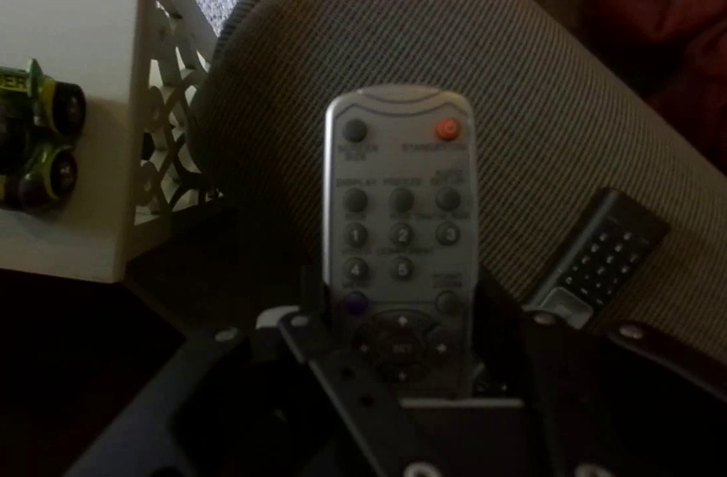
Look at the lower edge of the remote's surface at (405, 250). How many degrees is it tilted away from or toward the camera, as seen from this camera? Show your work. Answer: Normal (right, down, forward): [0.11, 0.01, -0.99]
Result: Away by 2°.
